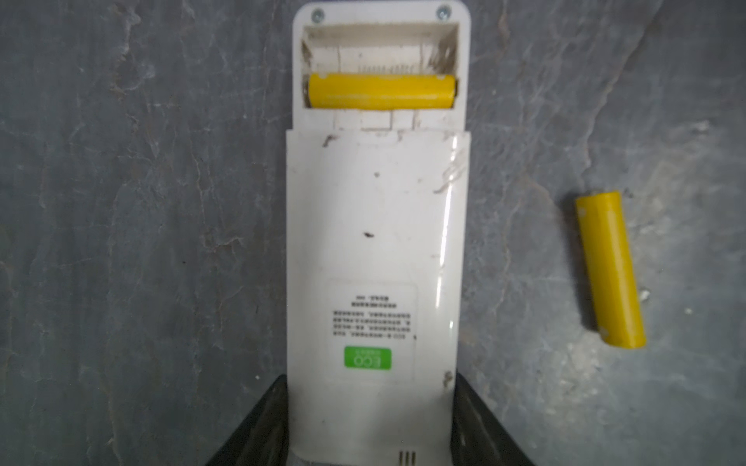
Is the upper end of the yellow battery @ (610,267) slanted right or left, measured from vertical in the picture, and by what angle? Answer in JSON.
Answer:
{"direction": "left", "degrees": 11}
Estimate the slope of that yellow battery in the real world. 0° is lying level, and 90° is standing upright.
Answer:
2°
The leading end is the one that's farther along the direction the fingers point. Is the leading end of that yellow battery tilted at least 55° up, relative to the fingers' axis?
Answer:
Yes
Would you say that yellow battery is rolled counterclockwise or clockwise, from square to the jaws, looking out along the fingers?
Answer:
Counterclockwise
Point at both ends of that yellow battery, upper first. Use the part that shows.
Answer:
(596,194) and (625,348)
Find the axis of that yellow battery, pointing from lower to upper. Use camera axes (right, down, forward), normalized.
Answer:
x=-0.23, y=-0.97, z=-0.02
